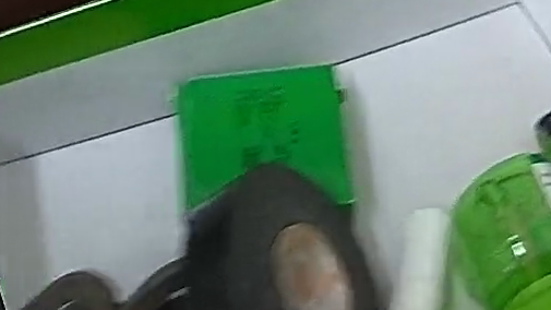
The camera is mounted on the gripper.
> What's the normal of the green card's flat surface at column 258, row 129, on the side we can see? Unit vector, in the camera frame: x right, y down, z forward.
(0.01, -0.54, -0.84)
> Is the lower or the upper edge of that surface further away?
The upper edge
